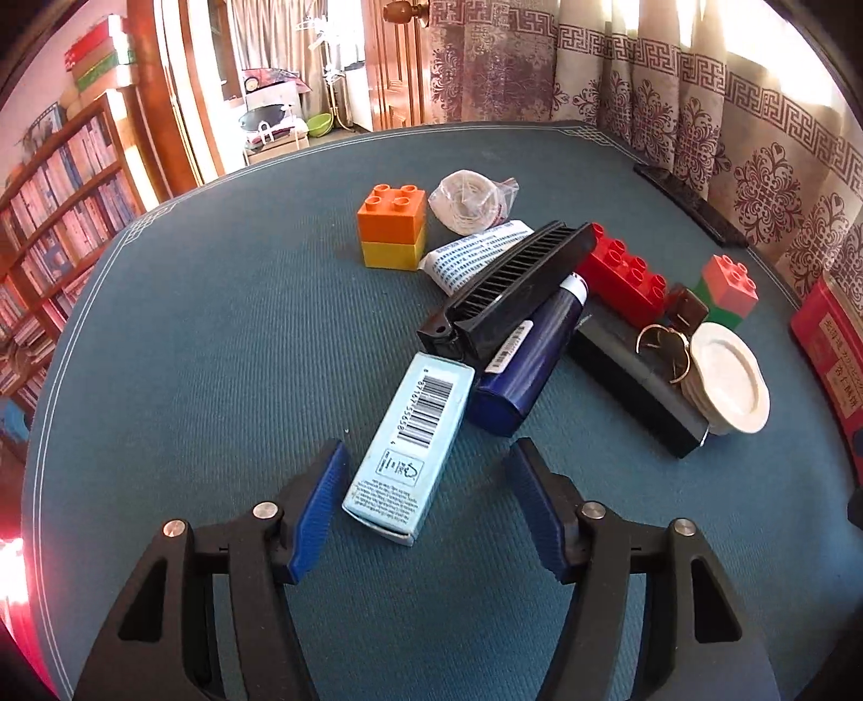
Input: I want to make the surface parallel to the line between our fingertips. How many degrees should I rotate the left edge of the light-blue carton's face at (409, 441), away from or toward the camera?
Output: Turn it toward the camera by 2 degrees
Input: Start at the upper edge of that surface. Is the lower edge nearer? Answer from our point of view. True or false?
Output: True
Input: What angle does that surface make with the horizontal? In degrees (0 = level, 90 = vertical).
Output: 2 degrees
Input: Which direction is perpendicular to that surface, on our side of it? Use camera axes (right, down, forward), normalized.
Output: (0.00, -0.57, -0.82)
